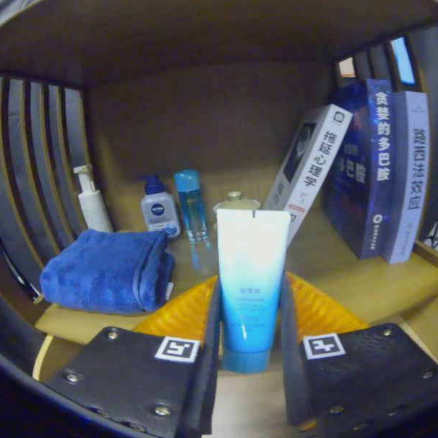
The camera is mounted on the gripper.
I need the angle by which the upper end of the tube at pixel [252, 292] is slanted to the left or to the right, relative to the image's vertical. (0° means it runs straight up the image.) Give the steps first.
Ends: upper [261, 209]; lower [242, 372]
Result: right by 7 degrees
